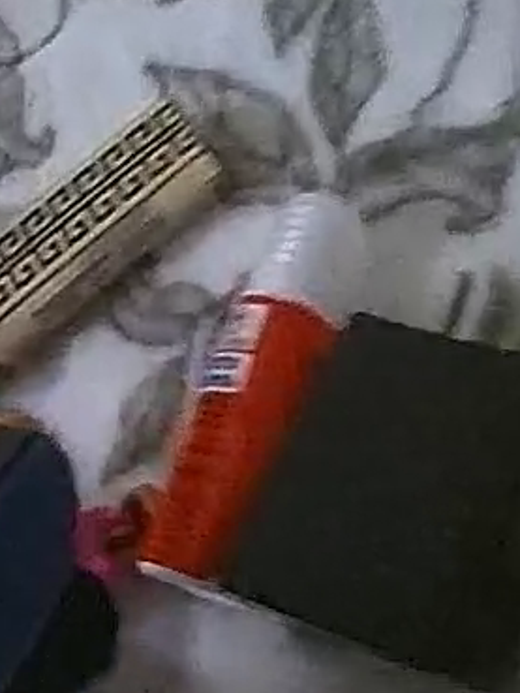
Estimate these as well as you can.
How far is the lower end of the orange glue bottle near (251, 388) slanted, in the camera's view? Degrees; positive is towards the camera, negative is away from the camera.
15
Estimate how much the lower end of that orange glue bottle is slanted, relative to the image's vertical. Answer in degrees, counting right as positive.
-24
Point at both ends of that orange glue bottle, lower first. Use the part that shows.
(167, 578) and (338, 198)
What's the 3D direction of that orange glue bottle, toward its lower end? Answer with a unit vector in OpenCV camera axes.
(-0.40, 0.87, -0.29)
